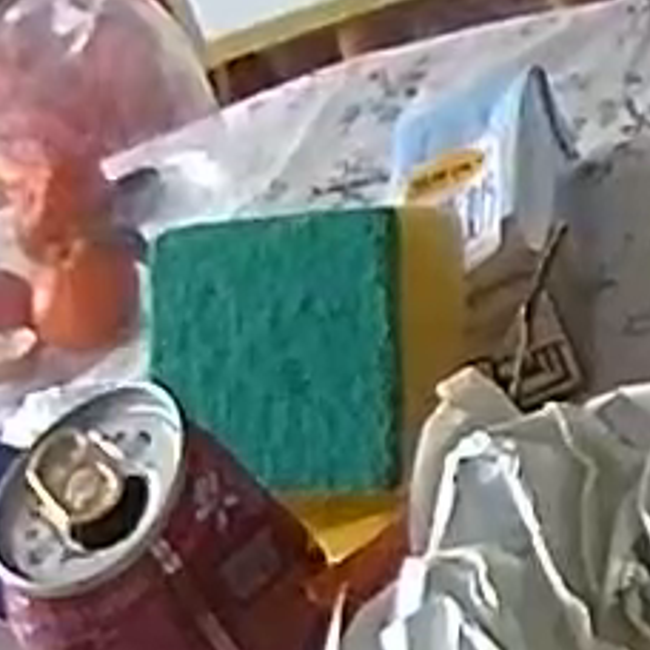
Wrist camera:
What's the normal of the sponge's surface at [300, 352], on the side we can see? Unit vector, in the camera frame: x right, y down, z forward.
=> (-0.70, 0.08, -0.71)
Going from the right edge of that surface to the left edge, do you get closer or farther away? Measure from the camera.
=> farther away
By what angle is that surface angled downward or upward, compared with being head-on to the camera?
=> 8 degrees down
